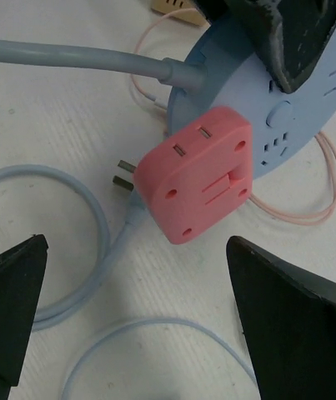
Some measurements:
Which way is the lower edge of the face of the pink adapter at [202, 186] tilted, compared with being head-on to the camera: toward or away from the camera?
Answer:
Away.
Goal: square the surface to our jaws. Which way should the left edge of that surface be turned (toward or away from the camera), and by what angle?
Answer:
Turn it 27° away from the camera.
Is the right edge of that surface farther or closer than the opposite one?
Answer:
Farther.
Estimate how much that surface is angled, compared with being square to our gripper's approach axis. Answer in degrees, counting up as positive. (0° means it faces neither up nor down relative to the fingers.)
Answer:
4
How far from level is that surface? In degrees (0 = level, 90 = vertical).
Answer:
56°.
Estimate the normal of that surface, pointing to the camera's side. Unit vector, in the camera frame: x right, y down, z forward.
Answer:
(0.51, 0.64, -0.58)
